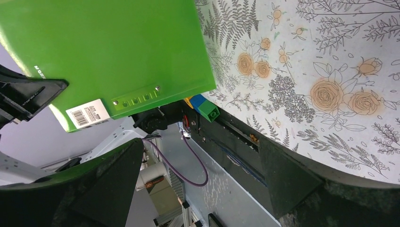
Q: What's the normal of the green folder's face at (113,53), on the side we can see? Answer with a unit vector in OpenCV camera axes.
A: (0.19, 0.37, -0.91)
